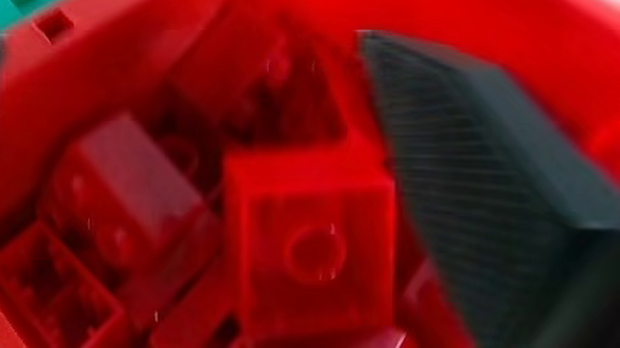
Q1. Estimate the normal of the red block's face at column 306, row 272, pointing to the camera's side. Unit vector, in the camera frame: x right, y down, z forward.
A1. (0.26, 0.15, -0.95)

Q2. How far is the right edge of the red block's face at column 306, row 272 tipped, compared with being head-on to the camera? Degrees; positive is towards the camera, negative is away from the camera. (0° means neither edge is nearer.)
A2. -15

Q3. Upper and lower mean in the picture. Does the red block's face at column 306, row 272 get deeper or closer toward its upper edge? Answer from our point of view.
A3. Closer

